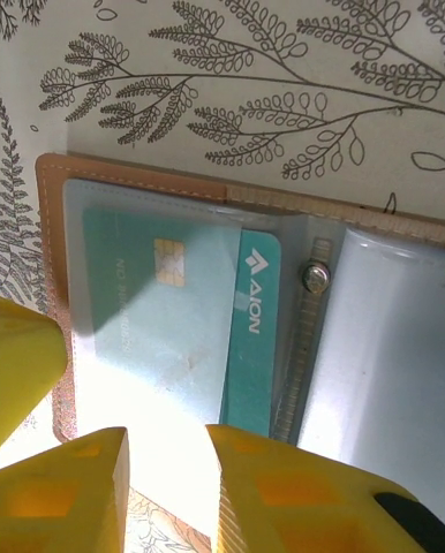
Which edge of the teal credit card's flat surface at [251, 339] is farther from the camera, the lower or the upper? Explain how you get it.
Normal (right, down, forward): (-0.41, 0.32, -0.85)
Result: the lower edge
